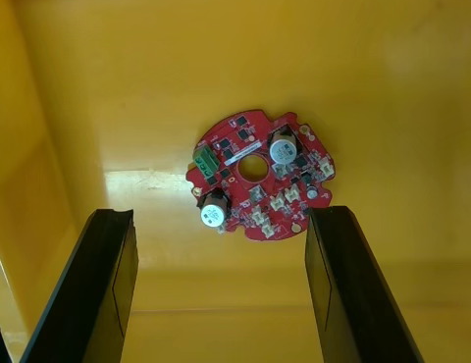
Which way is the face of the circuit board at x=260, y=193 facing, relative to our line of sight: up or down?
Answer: down
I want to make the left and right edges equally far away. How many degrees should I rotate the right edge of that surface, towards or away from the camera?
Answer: turn it 6° away from the camera
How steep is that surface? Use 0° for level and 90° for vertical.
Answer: 10°
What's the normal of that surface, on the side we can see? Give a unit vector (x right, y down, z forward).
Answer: x=-0.14, y=0.50, z=-0.85
